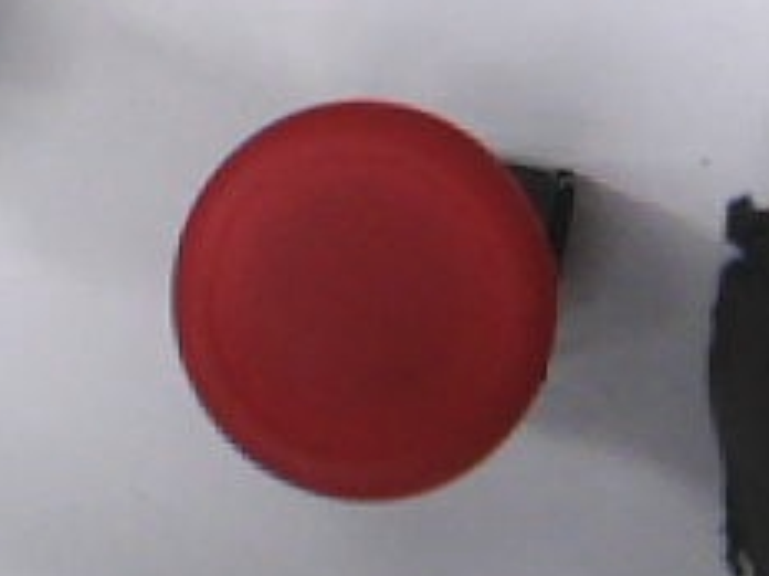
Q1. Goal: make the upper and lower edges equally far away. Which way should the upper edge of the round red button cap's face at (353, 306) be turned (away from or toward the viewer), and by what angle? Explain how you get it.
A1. Normal (right, down, forward): [-0.12, 0.06, -0.99]
Result: Turn it 4° away from the viewer.

